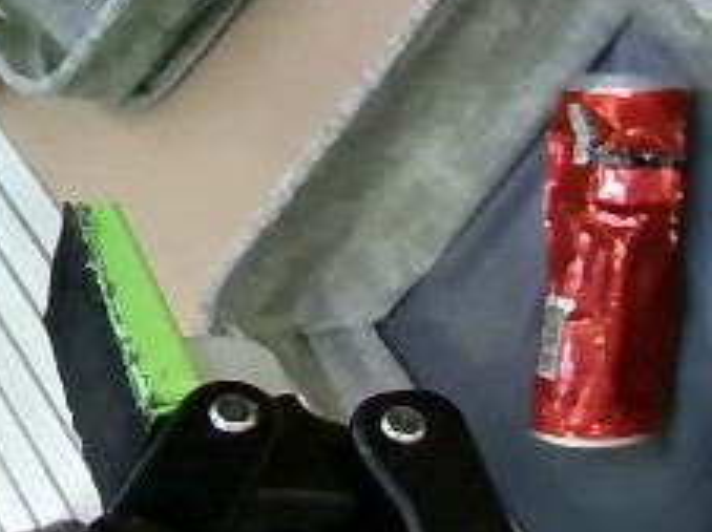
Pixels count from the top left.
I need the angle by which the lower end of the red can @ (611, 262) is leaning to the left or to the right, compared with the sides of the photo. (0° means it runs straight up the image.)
Left by 5°
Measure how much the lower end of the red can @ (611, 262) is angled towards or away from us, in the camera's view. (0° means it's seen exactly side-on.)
Towards by 2°
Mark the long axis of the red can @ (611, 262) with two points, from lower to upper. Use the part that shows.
(588, 446) and (618, 76)
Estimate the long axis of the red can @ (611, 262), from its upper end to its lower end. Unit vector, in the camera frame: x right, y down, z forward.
x=-0.08, y=1.00, z=-0.02
